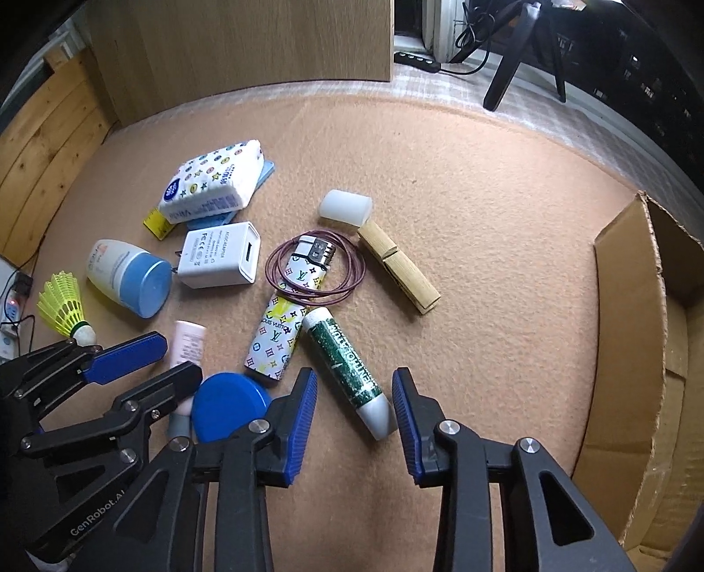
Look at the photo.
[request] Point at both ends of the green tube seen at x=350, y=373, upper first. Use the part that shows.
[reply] x=311, y=310 and x=391, y=435
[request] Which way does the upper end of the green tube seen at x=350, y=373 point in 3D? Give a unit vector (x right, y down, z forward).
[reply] (-0.53, -0.77, 0.36)
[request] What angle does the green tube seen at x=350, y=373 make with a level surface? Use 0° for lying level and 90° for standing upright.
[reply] 1 degree
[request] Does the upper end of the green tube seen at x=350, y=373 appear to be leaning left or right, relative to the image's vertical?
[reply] left
